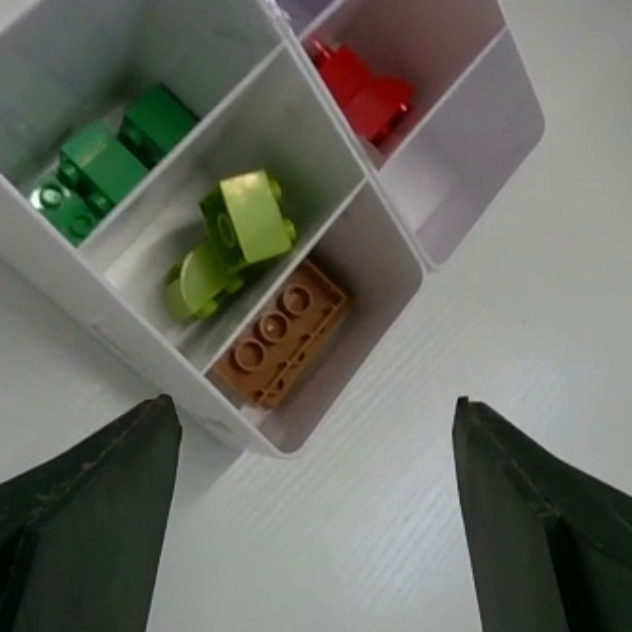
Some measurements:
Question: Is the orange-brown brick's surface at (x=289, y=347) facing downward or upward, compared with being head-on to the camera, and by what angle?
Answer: 0°

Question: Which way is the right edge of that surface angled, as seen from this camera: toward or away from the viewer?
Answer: away

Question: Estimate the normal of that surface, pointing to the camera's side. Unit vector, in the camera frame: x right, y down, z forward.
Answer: [0.41, -0.04, -0.91]

